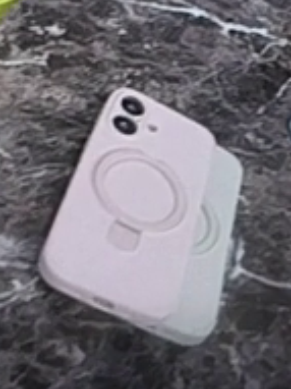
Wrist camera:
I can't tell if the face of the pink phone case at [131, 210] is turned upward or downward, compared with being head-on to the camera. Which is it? Upward
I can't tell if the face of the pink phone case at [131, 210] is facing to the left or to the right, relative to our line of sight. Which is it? To the right
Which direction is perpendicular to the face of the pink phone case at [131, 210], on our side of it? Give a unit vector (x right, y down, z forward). [0.41, -0.58, -0.70]
